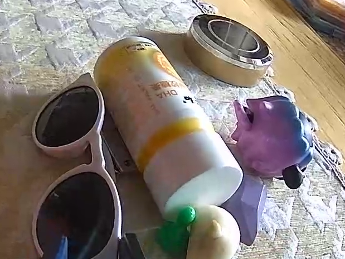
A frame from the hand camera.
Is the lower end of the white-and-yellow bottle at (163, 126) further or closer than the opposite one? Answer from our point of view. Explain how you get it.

Ends: lower (207, 212); upper (118, 41)
Axis, upper to lower (right, down, forward): (0.40, 0.74, -0.53)
Result: closer

